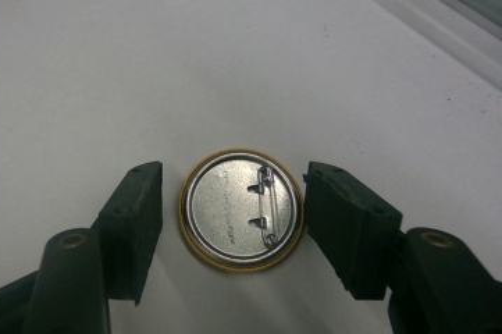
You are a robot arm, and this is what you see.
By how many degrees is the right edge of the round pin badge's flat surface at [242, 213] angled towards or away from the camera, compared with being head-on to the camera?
away from the camera by 6 degrees
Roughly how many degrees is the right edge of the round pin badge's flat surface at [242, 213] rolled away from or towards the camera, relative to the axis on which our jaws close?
towards the camera by 1 degree
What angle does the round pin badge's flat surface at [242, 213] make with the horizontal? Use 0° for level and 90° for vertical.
0 degrees
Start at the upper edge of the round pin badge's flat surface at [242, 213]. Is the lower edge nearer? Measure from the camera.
yes
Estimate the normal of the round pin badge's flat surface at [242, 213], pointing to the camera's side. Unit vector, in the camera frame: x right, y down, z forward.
x=0.12, y=-0.35, z=-0.93
